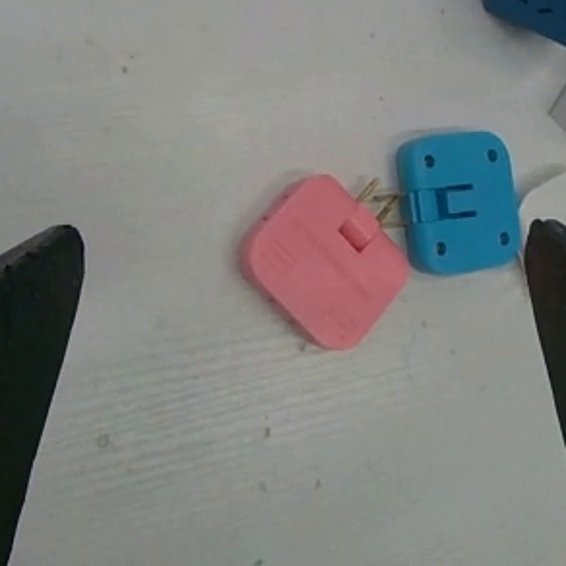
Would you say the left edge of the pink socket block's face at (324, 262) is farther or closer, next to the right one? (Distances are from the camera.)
Closer.
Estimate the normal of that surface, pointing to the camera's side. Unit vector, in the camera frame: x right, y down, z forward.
[0.35, 0.03, -0.94]
